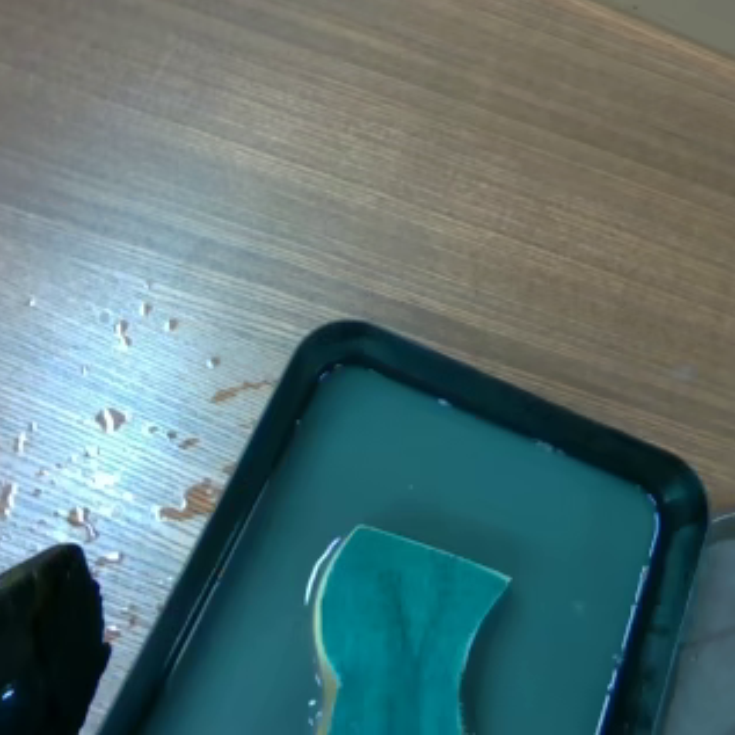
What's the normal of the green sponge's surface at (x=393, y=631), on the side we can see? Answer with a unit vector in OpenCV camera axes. [0.01, -0.28, -0.96]
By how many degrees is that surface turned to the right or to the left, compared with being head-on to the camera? 2° to the right
